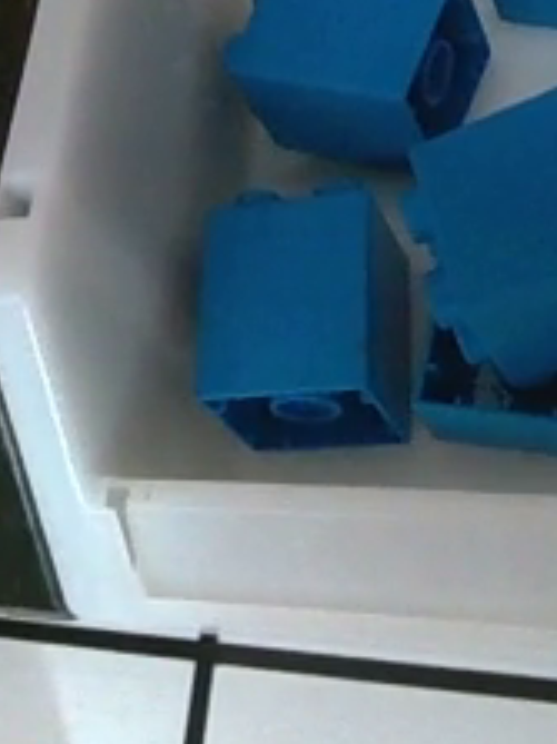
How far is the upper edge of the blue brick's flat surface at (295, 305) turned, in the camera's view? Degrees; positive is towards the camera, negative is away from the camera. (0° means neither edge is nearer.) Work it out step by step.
Normal (right, down, forward): [-0.34, -0.33, -0.88]
Result: -23

